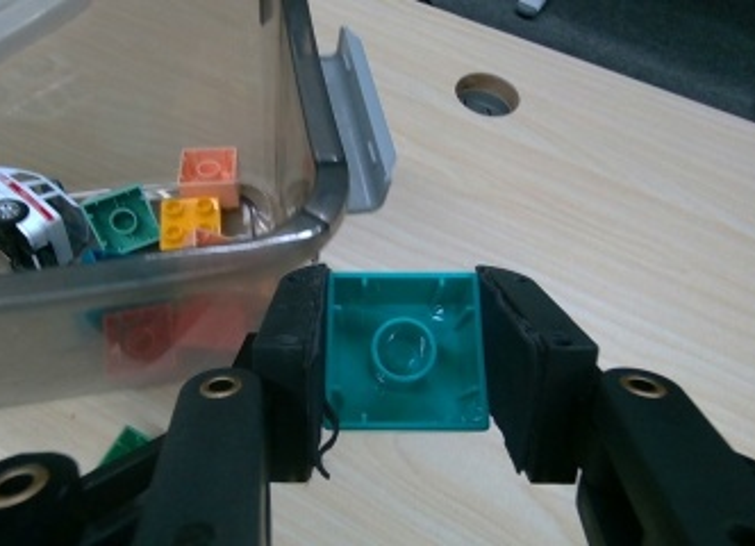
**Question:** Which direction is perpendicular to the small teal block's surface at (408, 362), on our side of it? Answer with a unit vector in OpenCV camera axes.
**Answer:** x=0.00, y=-0.41, z=-0.91

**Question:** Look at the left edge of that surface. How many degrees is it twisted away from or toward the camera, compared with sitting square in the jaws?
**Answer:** 2° away from the camera

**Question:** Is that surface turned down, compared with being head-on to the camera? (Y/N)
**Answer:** N

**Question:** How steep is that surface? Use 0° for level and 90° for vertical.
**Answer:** 9°

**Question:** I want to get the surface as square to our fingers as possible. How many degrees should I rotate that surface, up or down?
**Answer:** Turn it 42° down

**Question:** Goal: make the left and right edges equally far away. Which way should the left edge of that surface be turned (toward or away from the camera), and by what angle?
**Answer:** Turn it 4° away from the camera

